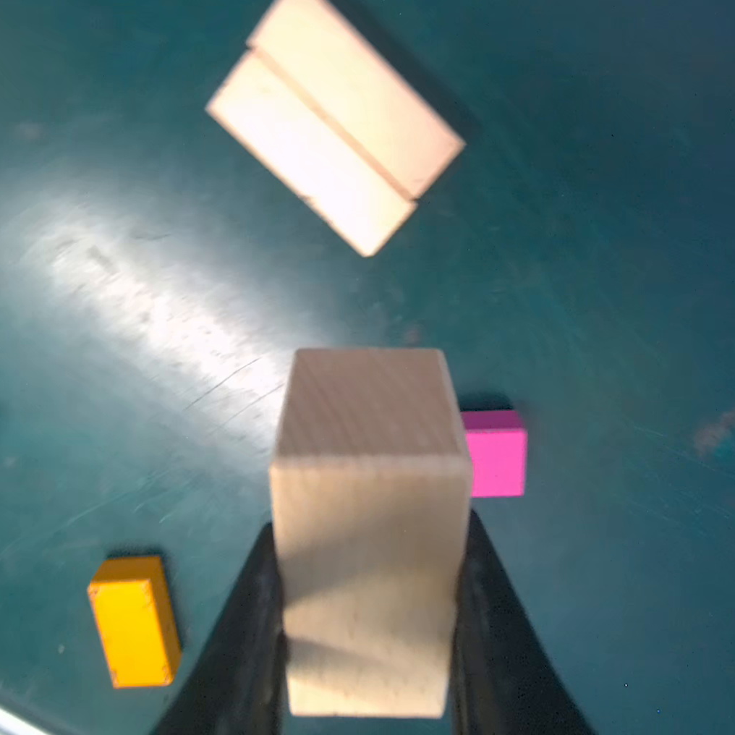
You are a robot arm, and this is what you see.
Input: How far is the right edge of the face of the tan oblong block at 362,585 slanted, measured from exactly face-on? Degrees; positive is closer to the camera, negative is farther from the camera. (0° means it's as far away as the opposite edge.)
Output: 2
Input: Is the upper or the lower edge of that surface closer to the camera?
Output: upper
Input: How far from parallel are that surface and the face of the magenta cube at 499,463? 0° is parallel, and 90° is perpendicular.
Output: 7 degrees
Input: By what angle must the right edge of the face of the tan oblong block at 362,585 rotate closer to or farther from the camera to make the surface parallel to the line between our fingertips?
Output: turn it 3 degrees farther from the camera
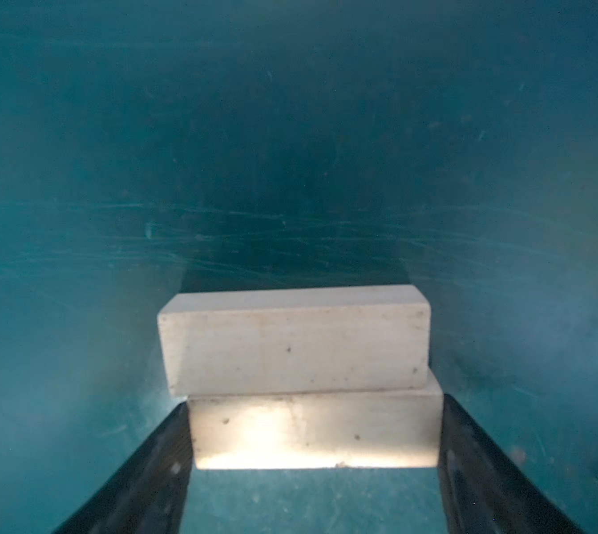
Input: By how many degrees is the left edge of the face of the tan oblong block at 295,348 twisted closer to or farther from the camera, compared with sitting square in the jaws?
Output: 1 degree farther
